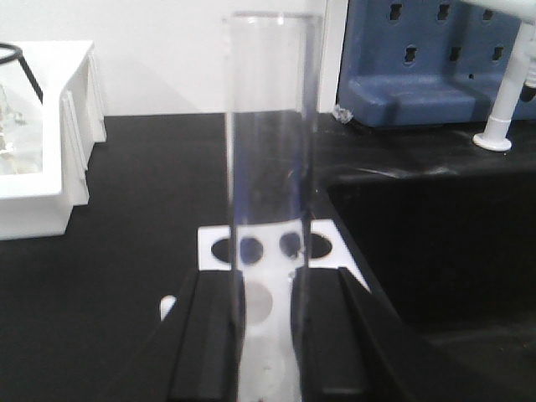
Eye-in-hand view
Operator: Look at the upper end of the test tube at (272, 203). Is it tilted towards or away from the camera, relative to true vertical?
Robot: Away
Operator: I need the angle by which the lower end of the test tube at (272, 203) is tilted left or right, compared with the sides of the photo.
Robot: 1 degree right
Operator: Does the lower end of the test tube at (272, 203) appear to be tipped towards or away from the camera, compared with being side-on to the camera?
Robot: Away
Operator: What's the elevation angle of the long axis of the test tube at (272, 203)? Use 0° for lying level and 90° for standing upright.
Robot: 80 degrees
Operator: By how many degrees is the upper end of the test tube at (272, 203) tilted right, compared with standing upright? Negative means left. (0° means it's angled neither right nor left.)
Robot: -3
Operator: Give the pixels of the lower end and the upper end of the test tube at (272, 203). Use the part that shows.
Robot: (277, 401) and (267, 12)
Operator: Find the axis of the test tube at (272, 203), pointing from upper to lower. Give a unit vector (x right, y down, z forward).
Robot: x=0.03, y=0.92, z=0.40
